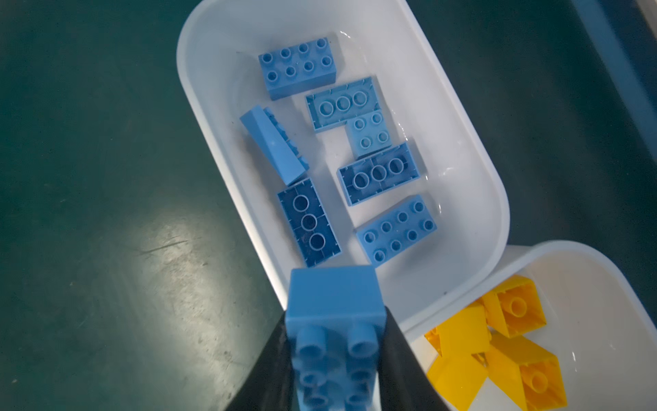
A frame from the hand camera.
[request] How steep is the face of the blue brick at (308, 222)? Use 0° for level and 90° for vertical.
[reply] 4°
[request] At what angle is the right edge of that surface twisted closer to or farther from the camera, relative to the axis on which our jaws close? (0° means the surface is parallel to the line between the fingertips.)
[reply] 6° farther
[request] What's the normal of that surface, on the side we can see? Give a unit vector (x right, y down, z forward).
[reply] x=0.10, y=-0.05, z=-0.99
